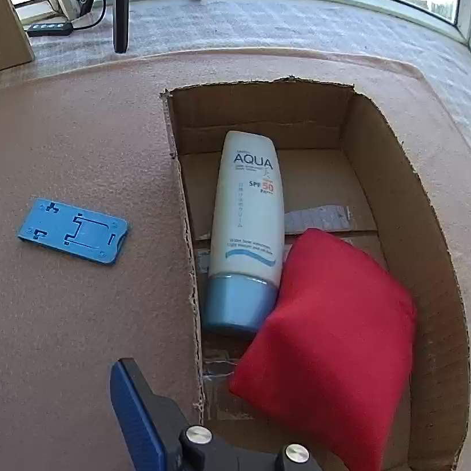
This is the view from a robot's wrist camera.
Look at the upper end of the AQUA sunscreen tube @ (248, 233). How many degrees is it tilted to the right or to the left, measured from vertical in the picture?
right by 2°

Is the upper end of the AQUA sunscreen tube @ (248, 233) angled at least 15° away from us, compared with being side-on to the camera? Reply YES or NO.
YES

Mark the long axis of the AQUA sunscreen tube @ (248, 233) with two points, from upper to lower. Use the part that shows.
(246, 131) and (238, 335)

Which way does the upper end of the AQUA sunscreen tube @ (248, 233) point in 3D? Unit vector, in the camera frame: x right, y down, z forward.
[0.07, -0.87, 0.48]

